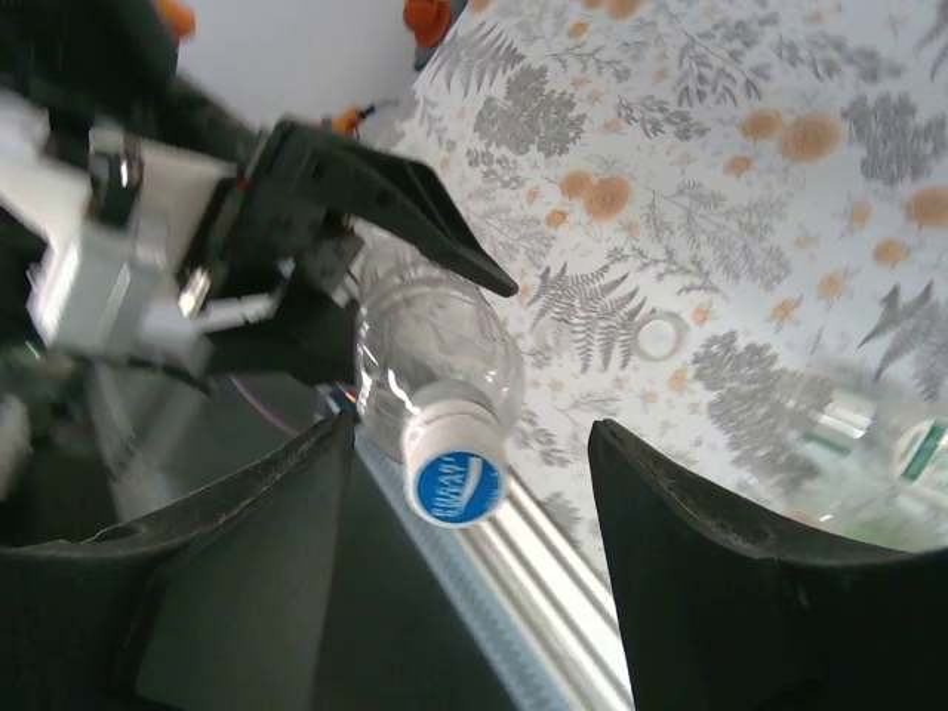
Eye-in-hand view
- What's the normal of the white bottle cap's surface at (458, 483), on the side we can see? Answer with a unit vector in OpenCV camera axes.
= [0.00, 0.39, -0.92]
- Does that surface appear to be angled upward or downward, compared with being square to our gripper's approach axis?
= up
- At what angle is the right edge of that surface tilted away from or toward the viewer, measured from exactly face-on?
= 2° toward
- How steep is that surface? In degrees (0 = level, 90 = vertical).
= 50°
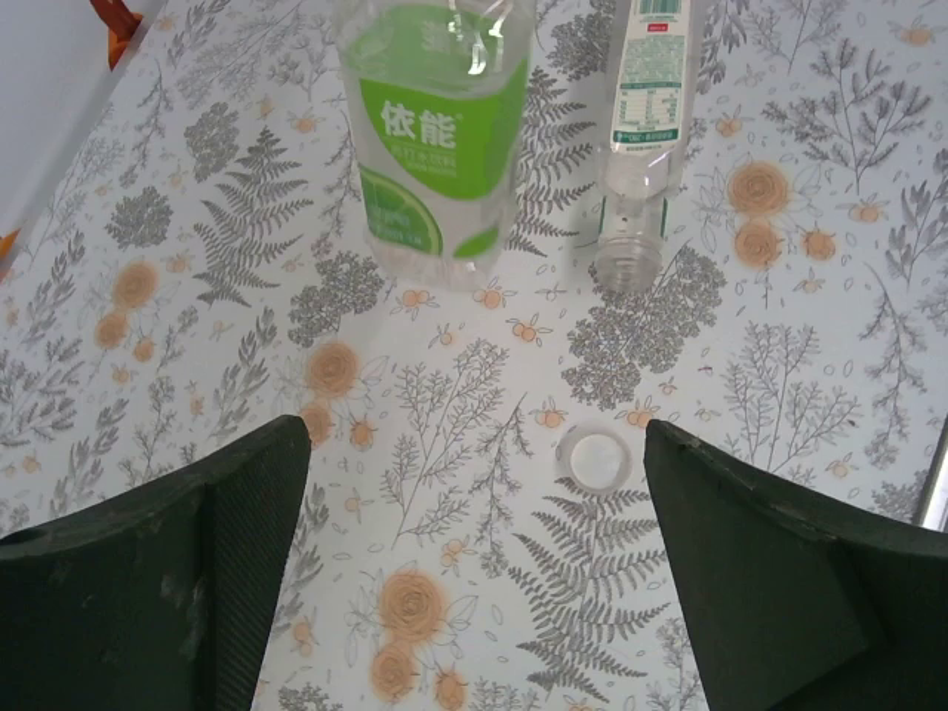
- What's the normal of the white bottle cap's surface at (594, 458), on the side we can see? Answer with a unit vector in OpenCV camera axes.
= [-0.20, -0.23, -0.95]
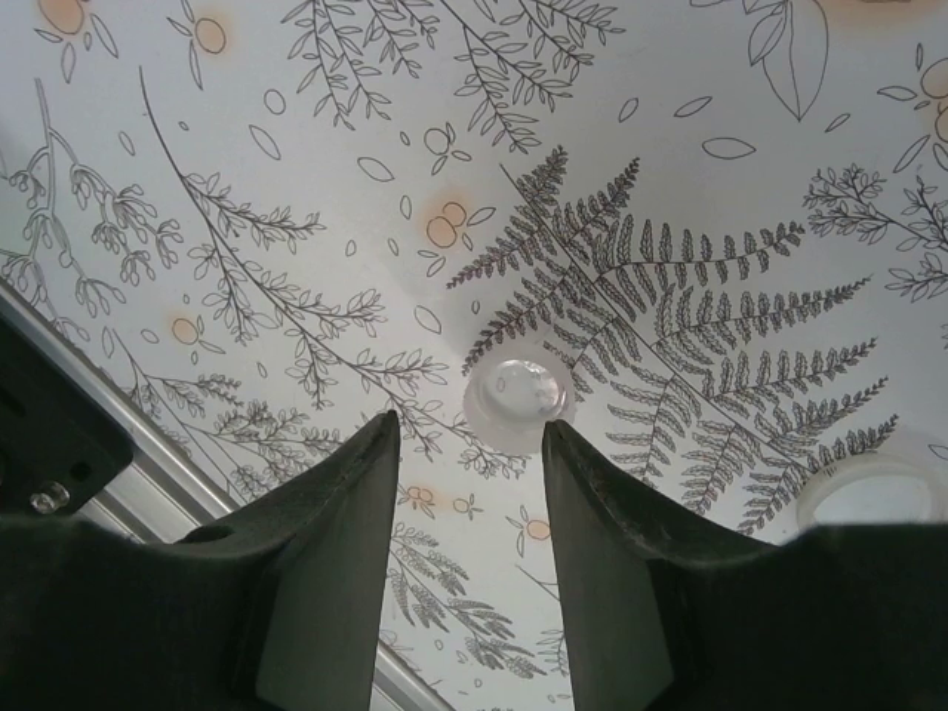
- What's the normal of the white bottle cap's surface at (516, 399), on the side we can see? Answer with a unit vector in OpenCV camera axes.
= [-0.16, 0.40, -0.90]
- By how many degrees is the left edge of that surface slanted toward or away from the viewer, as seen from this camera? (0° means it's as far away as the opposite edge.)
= 6° away
